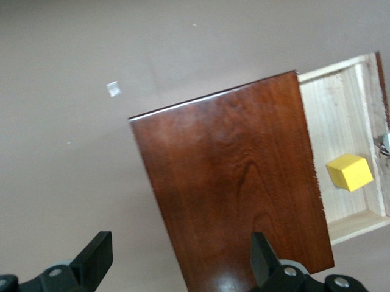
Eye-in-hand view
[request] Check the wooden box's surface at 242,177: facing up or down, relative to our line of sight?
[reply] down
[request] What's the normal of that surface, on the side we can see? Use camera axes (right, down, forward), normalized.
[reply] [0.05, 0.16, -0.99]
